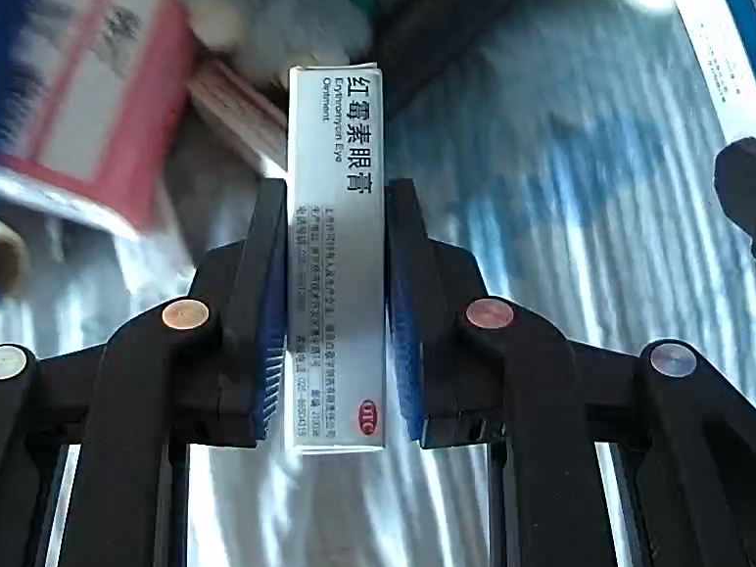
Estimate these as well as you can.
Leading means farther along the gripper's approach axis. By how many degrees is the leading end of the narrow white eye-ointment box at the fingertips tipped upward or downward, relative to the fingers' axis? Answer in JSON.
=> {"direction": "up", "degrees": 51}
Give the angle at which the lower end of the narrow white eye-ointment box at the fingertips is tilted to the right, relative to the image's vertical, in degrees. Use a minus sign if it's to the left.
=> 0
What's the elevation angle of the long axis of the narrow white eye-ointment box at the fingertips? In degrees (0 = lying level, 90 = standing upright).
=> 11 degrees.
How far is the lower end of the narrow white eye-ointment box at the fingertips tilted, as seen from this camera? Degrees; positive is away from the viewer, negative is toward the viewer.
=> -3
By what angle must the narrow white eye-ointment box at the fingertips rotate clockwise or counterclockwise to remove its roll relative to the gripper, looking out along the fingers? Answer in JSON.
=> {"turn": "CW", "degrees": 1}
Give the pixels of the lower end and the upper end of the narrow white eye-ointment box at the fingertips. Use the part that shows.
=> (338,453) and (335,66)
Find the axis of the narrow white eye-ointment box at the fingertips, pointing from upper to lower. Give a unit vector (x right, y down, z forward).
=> x=0.02, y=1.00, z=0.00
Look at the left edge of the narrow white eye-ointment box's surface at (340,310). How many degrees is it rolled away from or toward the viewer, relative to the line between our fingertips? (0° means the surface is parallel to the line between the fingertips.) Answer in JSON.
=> {"direction": "away", "degrees": 1}
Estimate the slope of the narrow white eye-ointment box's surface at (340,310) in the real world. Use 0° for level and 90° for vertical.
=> 11 degrees.
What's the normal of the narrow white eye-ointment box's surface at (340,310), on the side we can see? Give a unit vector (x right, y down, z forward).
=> x=0.07, y=-0.02, z=-1.00
